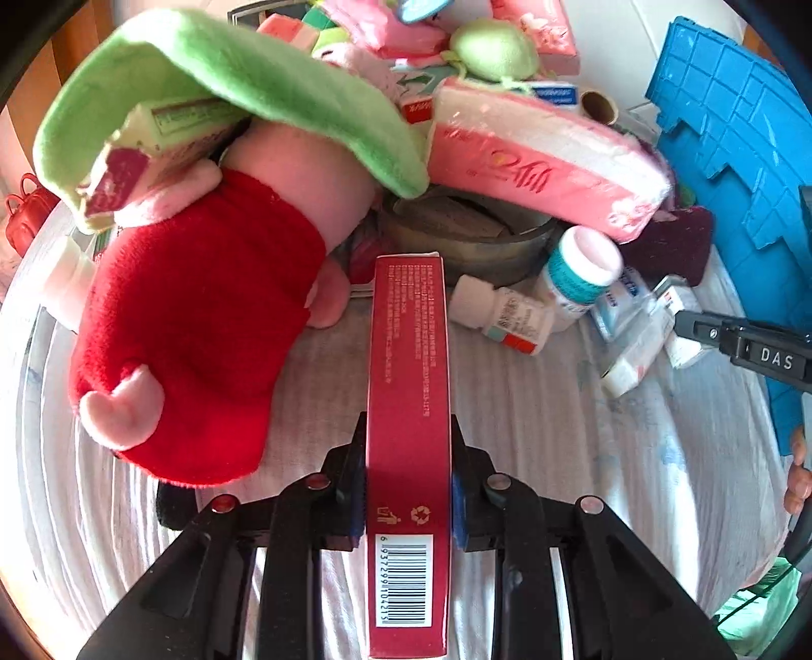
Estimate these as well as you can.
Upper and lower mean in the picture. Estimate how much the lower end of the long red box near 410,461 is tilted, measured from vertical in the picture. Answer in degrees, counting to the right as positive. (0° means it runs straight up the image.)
1
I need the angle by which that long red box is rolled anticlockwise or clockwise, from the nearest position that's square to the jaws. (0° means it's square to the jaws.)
anticlockwise by 1°
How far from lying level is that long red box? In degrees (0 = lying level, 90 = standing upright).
2°
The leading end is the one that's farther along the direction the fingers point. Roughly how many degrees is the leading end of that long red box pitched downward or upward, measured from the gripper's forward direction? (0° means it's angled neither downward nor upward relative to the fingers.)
up by 50°
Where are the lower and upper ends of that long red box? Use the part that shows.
413,659 and 406,255
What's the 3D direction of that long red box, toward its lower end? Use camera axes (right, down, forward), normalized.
(0.01, 0.89, -0.45)
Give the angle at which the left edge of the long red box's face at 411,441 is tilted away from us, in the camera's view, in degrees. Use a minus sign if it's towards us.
0
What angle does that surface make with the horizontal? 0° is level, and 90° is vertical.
4°
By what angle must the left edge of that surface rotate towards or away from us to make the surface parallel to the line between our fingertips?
turn it towards us by 2°
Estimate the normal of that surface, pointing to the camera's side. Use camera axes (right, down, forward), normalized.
(-0.02, -0.46, -0.89)
